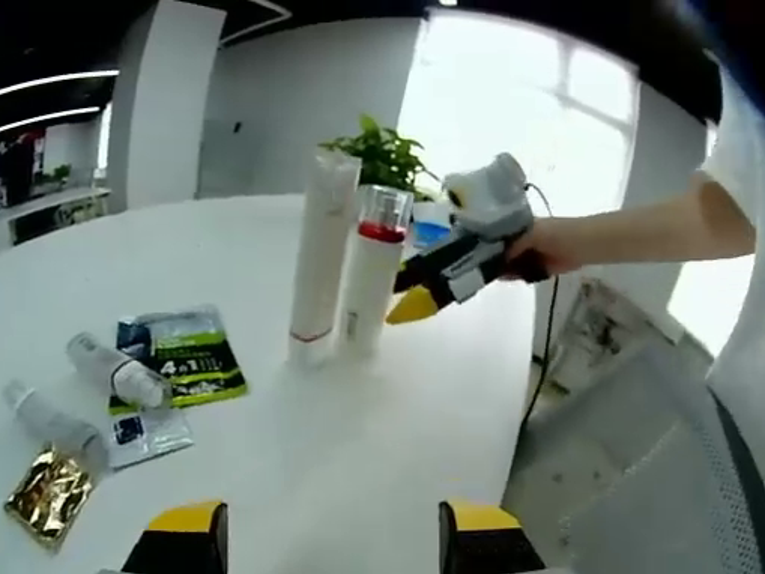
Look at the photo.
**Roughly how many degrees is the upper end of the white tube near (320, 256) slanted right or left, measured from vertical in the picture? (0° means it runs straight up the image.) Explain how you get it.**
Ends: upper (337, 152); lower (305, 362)
Result: 9° right.

